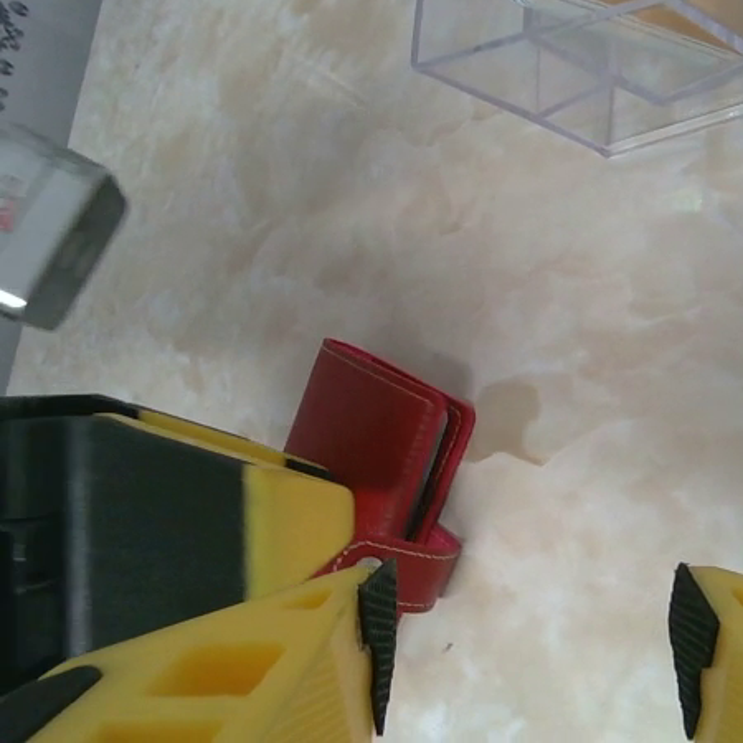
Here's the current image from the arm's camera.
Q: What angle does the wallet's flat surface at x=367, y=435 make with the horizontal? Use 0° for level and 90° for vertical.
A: 3 degrees
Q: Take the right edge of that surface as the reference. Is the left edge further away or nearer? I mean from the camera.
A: further away
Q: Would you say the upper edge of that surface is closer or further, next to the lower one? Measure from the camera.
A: further
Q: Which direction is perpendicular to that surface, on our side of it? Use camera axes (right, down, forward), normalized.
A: [-0.76, -0.23, -0.61]
